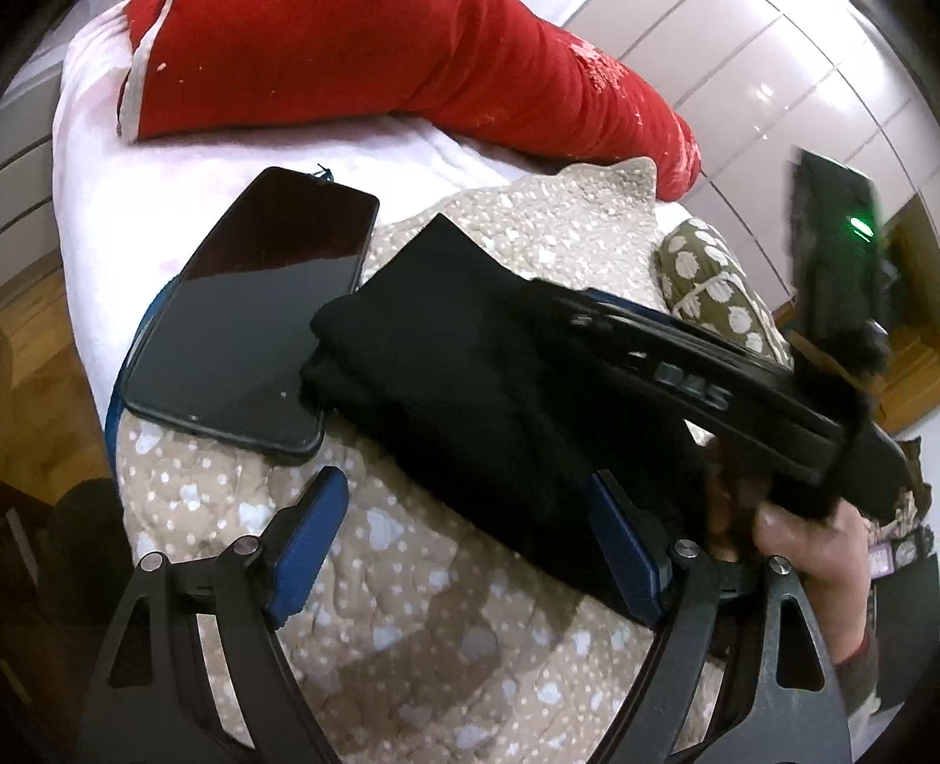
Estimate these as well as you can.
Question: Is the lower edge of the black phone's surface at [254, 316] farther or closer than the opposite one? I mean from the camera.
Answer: Closer

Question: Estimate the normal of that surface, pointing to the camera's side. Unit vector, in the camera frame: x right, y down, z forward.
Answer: [0.49, -0.47, -0.74]

